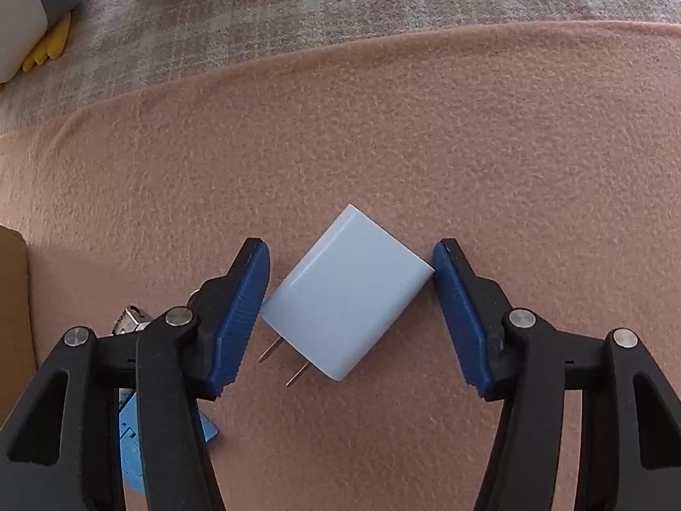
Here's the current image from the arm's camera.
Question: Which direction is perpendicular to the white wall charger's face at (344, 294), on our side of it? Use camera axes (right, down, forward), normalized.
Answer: [-0.15, -0.05, -0.99]

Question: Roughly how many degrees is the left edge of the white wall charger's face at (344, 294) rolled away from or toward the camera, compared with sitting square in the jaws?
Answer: away by 7°

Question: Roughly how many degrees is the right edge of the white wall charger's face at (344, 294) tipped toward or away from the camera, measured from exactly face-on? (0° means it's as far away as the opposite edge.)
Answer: toward by 8°

